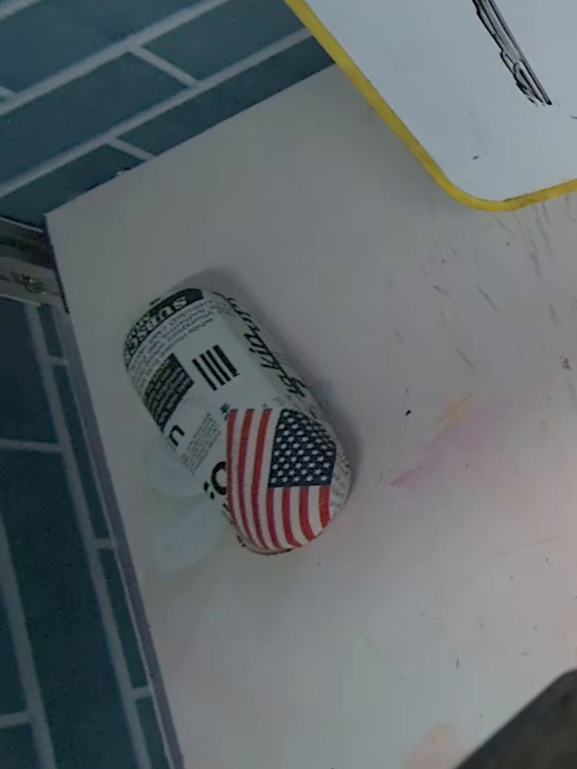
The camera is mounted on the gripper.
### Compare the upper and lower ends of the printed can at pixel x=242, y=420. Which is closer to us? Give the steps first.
Ends: upper x=158, y=292; lower x=318, y=536
Axis, lower to upper (right, down, forward): (-0.40, -0.73, 0.55)
Result: the lower end

